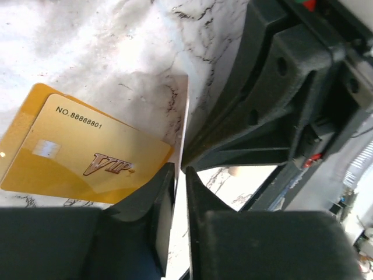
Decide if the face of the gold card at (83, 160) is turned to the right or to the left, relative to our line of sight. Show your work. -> Normal (right, down, forward): (0.60, 0.42, -0.68)
Result: right
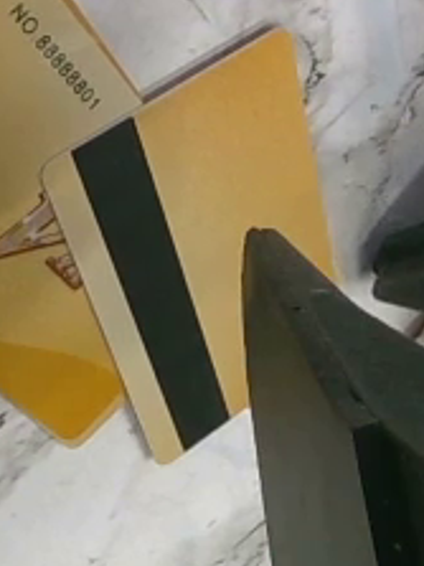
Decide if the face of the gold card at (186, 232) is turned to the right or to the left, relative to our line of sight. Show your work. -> Normal (right, down, forward): (0.59, 0.48, -0.65)
Result: right
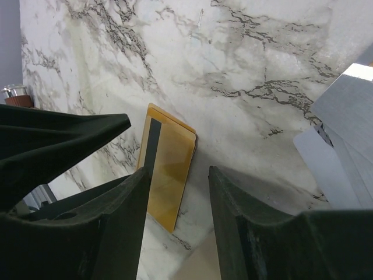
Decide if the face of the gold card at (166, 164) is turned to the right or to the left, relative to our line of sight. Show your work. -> Normal (right, down, forward): (-0.69, 0.13, -0.72)
Result: left
